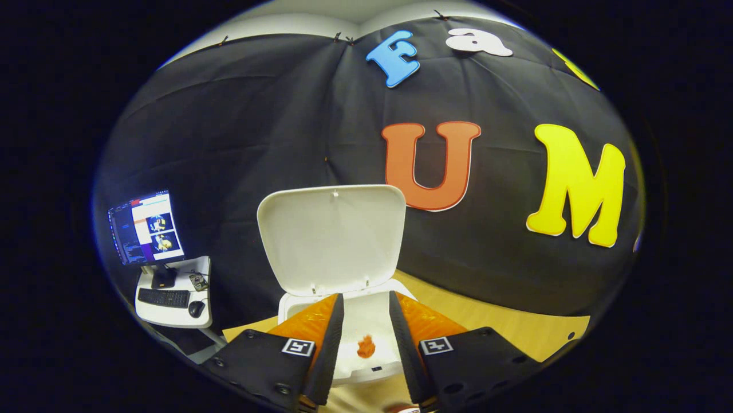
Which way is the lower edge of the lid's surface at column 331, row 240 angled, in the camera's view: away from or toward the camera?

away

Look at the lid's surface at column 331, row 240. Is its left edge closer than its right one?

yes

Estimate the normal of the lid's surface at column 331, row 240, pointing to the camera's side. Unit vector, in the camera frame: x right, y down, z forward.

[0.35, 0.37, -0.86]

